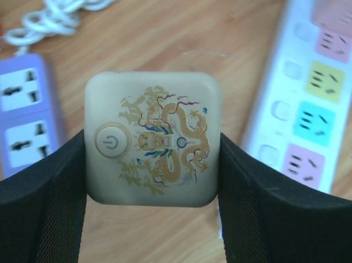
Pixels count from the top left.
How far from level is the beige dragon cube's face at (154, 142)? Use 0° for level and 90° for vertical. 13 degrees
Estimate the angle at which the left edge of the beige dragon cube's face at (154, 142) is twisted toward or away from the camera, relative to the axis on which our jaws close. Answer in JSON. {"direction": "away", "degrees": 4}
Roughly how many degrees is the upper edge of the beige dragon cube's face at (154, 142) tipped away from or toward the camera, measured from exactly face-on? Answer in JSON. {"direction": "toward", "degrees": 6}
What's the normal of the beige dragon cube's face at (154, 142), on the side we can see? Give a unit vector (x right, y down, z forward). x=-0.01, y=0.06, z=-1.00
